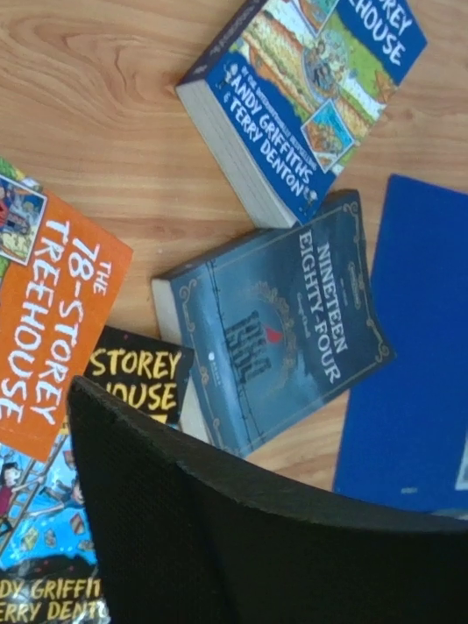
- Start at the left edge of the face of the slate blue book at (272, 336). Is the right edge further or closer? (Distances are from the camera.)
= Further
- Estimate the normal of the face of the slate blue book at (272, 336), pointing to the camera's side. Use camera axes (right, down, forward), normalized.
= [0.78, 0.05, -0.62]
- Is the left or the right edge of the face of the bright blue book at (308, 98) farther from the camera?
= Right
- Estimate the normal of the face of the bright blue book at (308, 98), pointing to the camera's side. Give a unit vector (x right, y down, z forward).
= [0.78, 0.08, -0.62]
